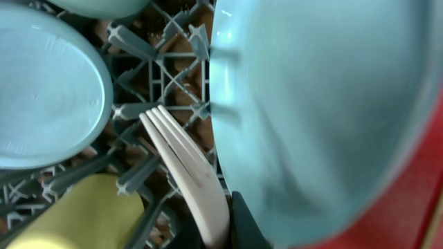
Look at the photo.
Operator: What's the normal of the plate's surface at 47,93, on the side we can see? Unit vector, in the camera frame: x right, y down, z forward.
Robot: x=0.70, y=0.21, z=-0.68
